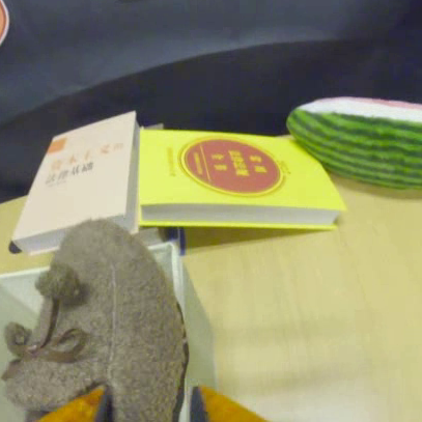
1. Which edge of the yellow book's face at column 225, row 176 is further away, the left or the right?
right
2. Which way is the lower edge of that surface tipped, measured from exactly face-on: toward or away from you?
toward
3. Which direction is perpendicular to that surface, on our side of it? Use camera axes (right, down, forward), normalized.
[0.15, -0.72, -0.68]
